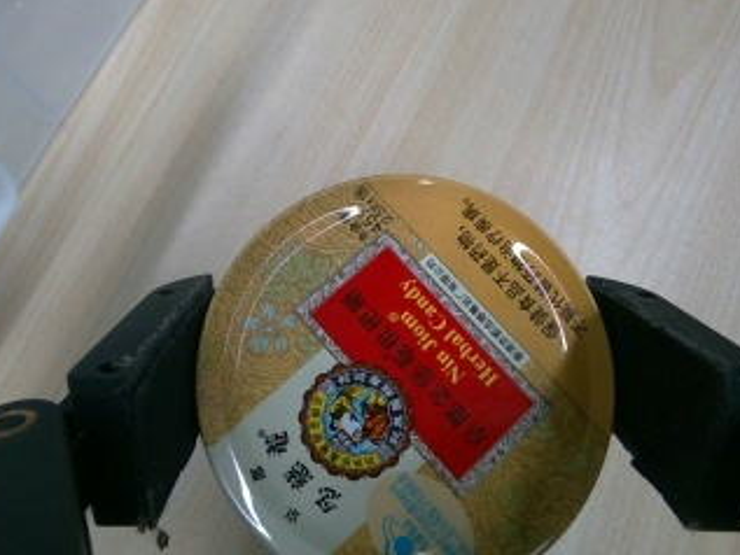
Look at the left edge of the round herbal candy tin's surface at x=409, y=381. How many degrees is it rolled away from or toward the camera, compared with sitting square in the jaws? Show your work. Normal (right, down, forward): x=0.04, y=-0.11, z=-0.99
Line between the fingertips: x=1.00, y=0.01, z=0.03
Result: 0°
